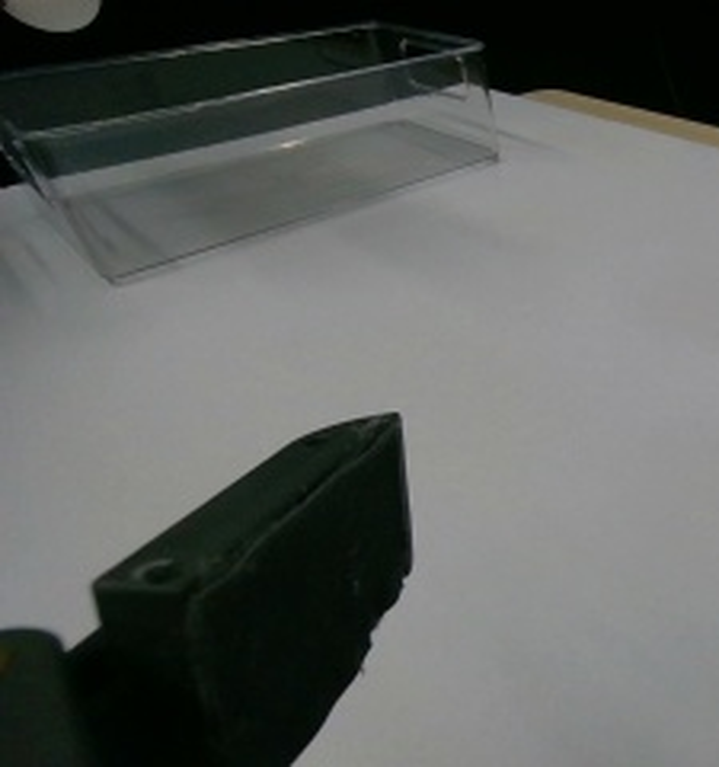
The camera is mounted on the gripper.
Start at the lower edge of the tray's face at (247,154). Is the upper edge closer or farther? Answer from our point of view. Closer
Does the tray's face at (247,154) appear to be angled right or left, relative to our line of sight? Right
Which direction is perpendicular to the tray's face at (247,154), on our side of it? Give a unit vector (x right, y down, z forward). [0.48, 0.57, -0.67]
